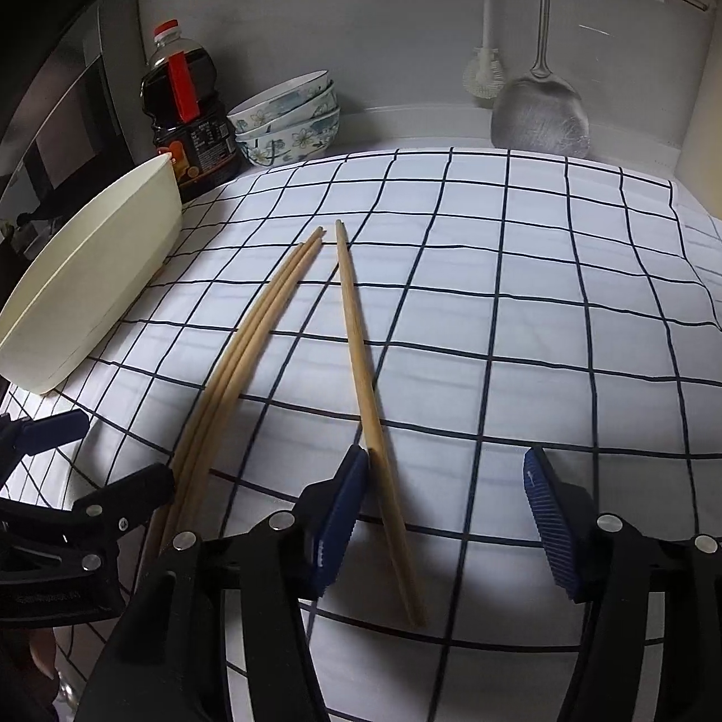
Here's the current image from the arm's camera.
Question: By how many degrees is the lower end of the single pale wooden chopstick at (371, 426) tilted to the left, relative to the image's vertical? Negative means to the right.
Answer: -11

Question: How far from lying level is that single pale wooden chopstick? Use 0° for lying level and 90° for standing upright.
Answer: 0 degrees.

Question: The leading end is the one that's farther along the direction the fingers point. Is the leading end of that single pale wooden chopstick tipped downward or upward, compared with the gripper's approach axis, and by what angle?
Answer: 42 degrees up.

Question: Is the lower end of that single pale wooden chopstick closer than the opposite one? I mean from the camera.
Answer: Yes.

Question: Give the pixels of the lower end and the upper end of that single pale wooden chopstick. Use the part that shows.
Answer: (422, 626) and (341, 219)

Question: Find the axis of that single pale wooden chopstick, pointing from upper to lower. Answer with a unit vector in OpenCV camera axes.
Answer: [0.13, 0.78, -0.61]

